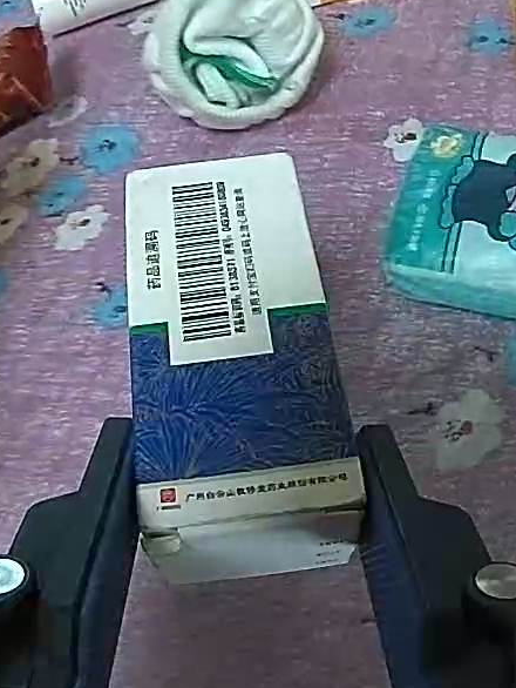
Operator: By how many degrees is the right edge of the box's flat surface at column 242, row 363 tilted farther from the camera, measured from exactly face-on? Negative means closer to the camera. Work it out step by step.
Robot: Normal (right, down, forward): [-0.04, -0.50, -0.86]
Result: -4
